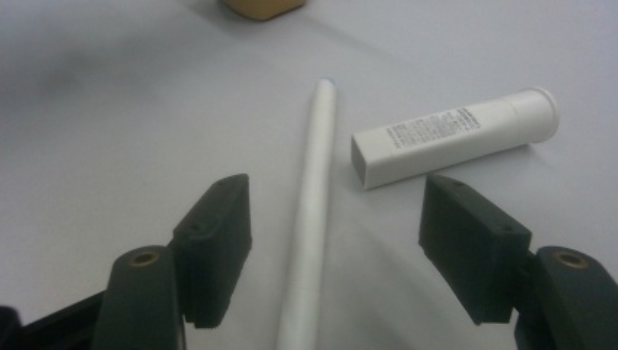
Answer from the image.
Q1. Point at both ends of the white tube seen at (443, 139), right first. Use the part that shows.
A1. (556, 108) and (353, 163)

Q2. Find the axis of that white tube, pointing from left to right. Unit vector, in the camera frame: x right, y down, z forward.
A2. (0.96, -0.26, 0.07)

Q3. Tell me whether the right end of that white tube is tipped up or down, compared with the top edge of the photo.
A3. Up

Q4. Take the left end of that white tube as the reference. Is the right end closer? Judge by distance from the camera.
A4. No

